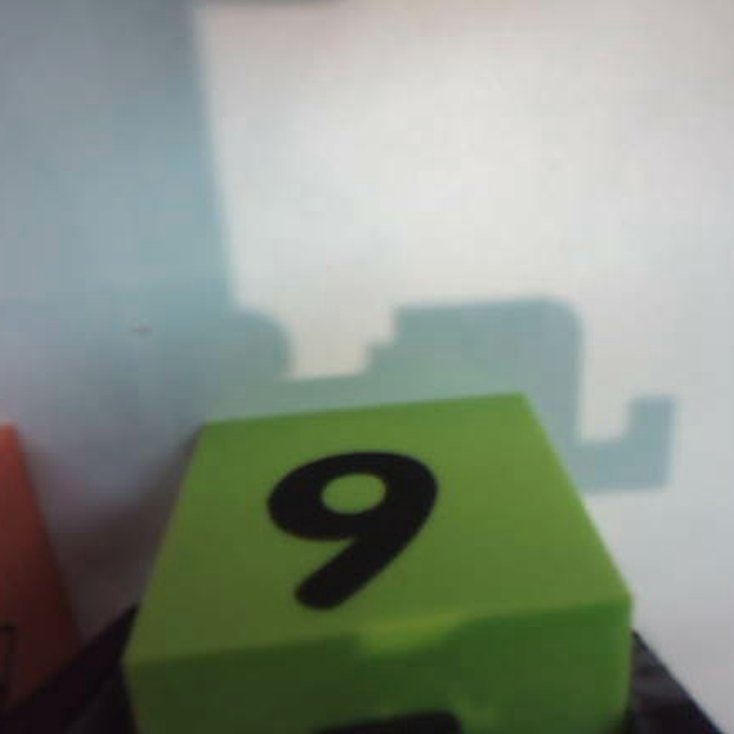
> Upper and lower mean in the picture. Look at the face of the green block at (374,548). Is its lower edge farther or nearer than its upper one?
Nearer
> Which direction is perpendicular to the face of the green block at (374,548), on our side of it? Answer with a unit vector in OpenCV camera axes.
(-0.07, -0.92, -0.39)
